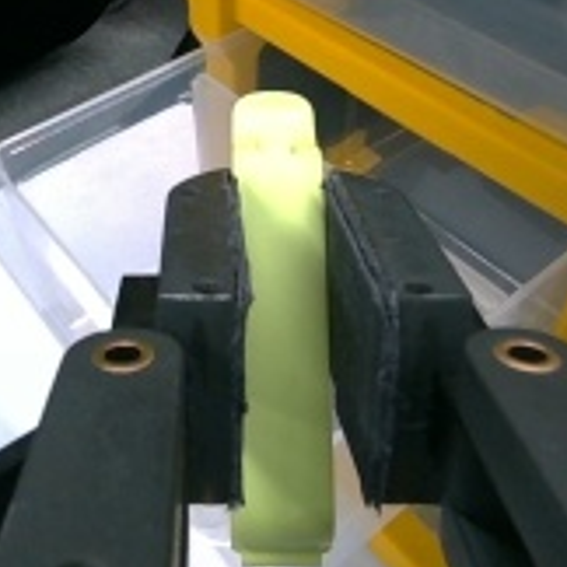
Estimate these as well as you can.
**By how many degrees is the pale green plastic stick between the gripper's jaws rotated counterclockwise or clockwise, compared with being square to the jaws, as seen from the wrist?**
1 deg CCW

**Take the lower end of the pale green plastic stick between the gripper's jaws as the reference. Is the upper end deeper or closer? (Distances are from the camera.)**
deeper

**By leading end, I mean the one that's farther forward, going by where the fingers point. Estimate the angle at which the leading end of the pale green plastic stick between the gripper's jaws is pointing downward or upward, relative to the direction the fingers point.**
51 deg up

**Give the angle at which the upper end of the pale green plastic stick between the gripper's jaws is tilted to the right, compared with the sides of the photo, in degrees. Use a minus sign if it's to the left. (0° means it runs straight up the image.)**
-2

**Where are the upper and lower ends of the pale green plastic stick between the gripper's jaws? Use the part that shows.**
column 277, row 91 and column 295, row 565

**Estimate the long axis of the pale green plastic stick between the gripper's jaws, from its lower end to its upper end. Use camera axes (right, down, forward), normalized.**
x=-0.03, y=-0.97, z=0.24

